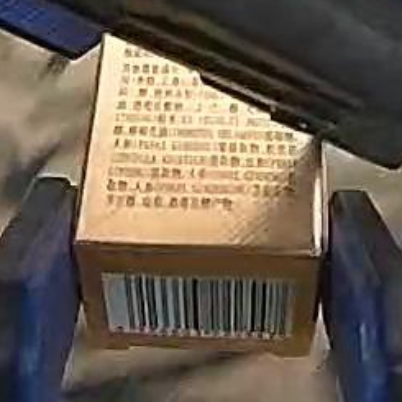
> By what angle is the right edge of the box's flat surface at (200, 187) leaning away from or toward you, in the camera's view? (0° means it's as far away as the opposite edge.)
0°
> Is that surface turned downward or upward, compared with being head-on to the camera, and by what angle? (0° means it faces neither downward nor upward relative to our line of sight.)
33° up
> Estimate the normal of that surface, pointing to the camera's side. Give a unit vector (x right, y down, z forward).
x=0.00, y=-0.53, z=-0.85
